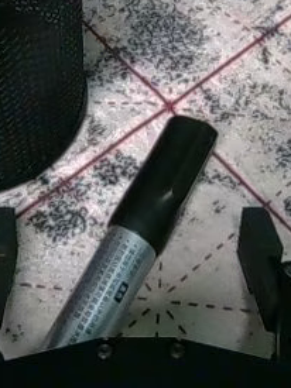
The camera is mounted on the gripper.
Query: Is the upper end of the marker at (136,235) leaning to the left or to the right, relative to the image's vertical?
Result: to the right
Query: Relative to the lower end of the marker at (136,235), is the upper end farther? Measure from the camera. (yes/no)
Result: yes
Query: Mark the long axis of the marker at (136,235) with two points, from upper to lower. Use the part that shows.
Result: (197,119) and (67,365)
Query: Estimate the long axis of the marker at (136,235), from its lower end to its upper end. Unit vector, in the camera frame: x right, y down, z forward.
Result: [0.47, -0.83, 0.31]
